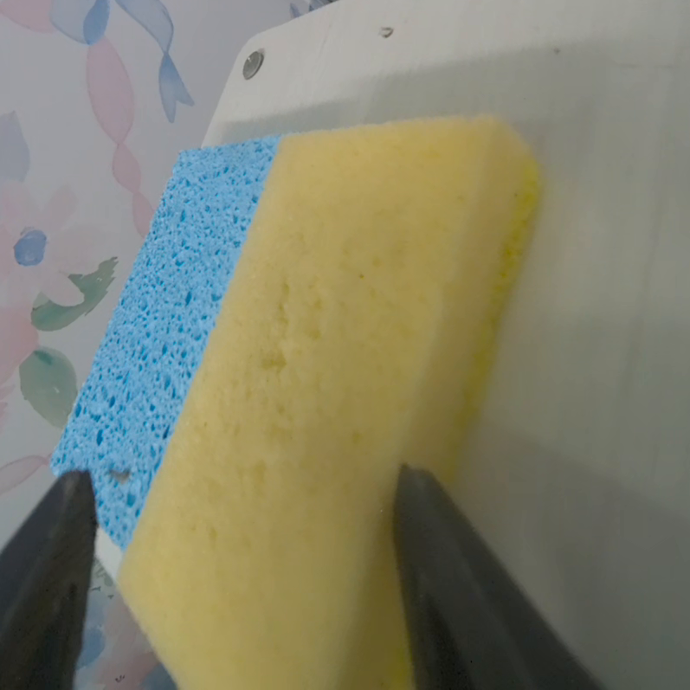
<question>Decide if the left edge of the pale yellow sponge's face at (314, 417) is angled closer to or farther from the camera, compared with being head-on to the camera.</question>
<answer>farther</answer>
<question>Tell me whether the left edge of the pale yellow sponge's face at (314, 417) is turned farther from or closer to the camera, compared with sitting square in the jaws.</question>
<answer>farther</answer>
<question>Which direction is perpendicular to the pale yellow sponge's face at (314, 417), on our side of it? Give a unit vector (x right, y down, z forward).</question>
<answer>[-0.65, -0.29, -0.70]</answer>
